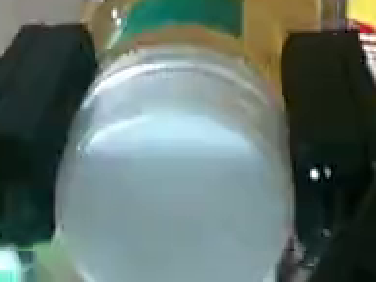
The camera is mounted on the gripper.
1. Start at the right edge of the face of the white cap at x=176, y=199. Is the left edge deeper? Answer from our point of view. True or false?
true
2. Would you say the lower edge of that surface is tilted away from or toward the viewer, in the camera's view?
away from the viewer
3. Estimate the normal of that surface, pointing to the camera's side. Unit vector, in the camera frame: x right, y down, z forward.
x=-0.10, y=0.56, z=-0.82
